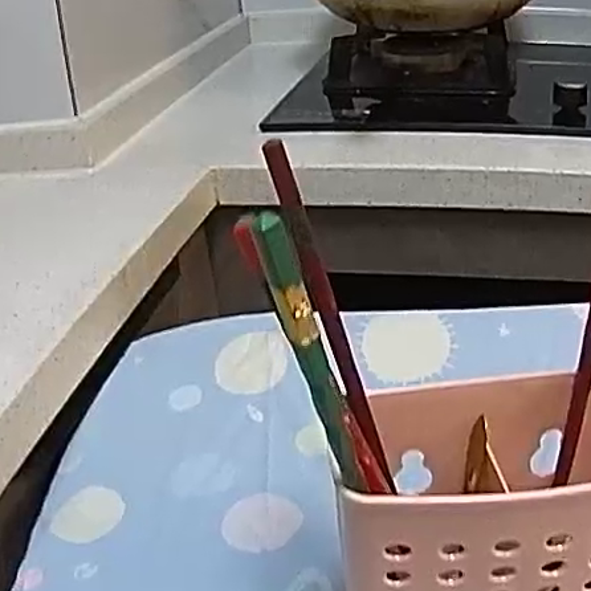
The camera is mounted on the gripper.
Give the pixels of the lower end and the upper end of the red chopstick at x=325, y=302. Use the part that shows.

x=379, y=465 and x=271, y=139

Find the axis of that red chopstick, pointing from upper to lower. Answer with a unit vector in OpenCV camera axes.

x=0.31, y=0.90, z=0.30

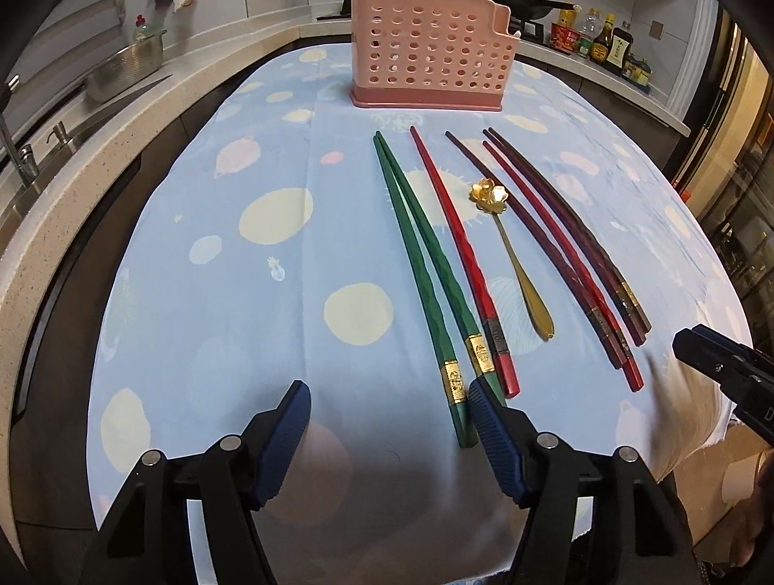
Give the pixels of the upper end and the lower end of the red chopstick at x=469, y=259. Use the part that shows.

x=410, y=126 and x=513, y=397

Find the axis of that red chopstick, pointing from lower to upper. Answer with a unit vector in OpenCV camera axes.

x=-0.15, y=-0.84, z=0.52

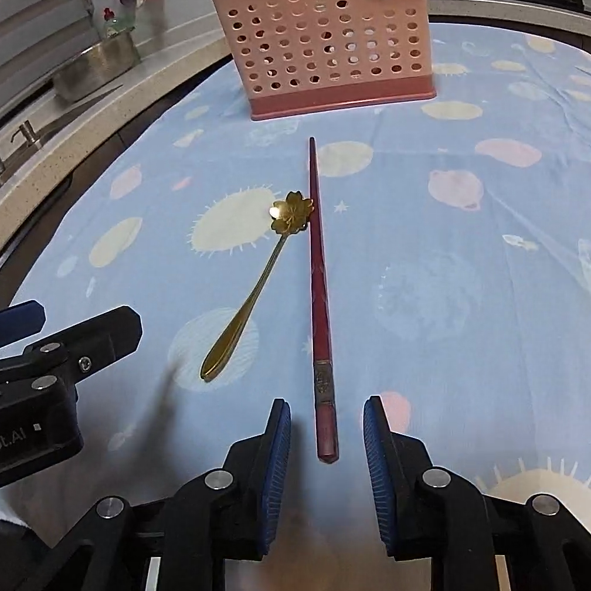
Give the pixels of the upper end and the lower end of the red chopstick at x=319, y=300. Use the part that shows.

x=312, y=137 and x=327, y=463

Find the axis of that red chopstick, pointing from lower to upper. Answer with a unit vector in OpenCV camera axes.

x=0.00, y=-0.77, z=0.64

